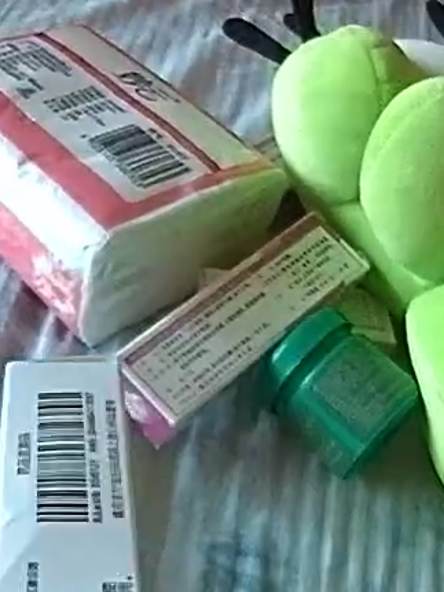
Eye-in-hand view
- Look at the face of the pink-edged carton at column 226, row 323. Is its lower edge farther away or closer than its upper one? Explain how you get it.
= Normal (right, down, forward): x=0.25, y=-0.54, z=-0.80
Result: Closer.
